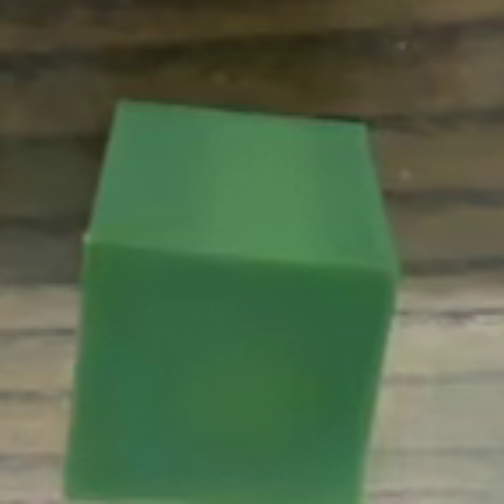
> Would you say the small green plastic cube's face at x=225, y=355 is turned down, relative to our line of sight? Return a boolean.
true
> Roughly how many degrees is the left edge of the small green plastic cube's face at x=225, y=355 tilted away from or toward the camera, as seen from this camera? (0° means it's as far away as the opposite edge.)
0 deg
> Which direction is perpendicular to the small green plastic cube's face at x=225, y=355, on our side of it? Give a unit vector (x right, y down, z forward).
[0.02, 0.49, -0.87]
